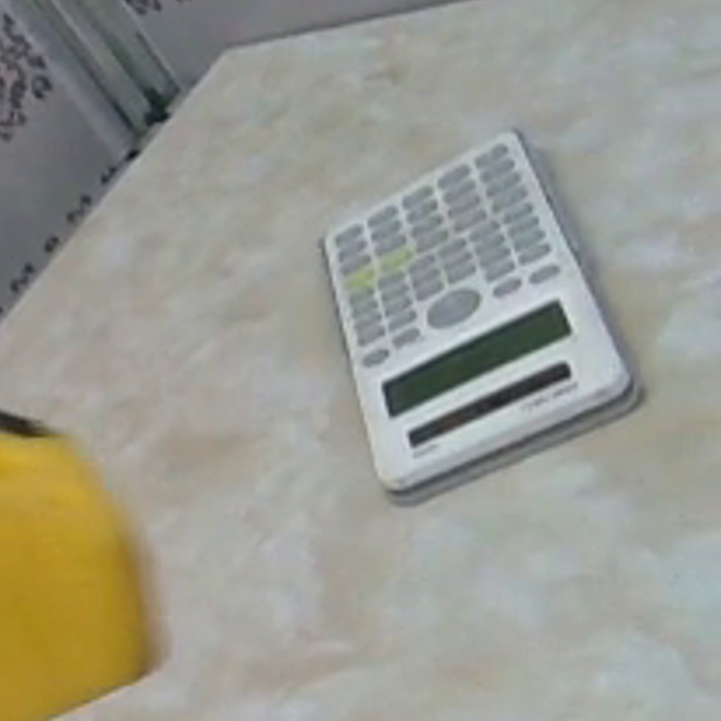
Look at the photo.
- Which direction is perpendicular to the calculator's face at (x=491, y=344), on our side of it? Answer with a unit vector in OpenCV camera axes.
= x=-0.46, y=-0.68, z=-0.58
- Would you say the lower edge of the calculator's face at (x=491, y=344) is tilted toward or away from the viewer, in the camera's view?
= toward
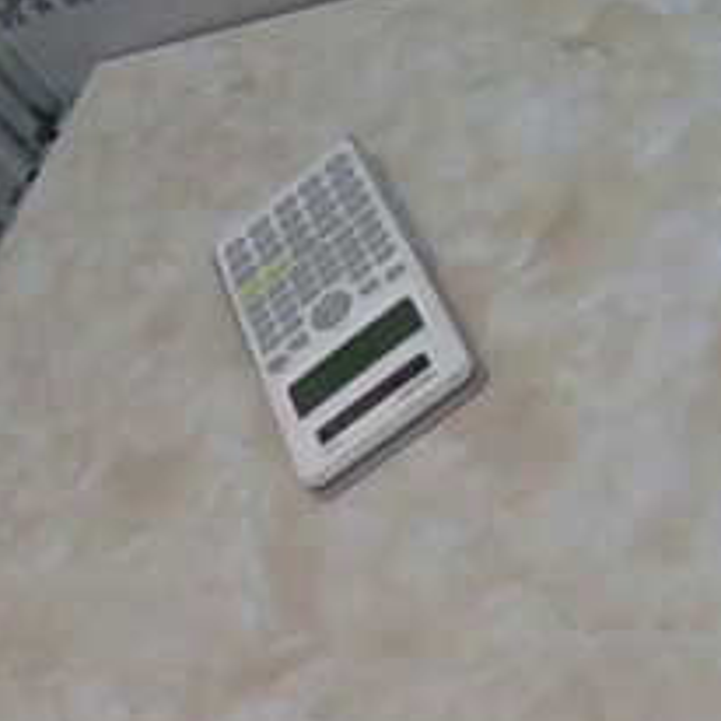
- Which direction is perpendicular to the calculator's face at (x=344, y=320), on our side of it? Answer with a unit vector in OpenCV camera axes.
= x=-0.53, y=-0.59, z=-0.61
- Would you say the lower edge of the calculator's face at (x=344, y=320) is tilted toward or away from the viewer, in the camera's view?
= toward
